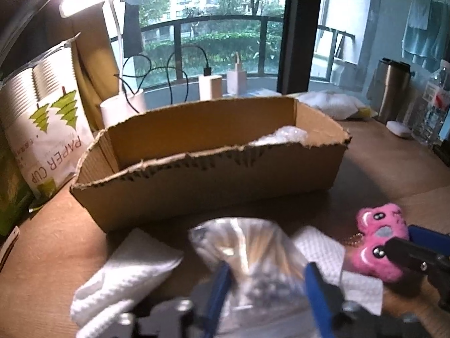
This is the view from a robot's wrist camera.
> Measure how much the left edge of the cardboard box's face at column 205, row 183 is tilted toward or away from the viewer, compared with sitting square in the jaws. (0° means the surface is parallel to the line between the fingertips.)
Toward the viewer by 18°.
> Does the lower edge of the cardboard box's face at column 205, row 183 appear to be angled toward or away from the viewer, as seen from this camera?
Away from the viewer.
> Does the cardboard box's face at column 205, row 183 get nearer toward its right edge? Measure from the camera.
No.
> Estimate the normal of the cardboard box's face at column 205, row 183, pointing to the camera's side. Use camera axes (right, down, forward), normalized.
[0.19, 0.67, -0.72]
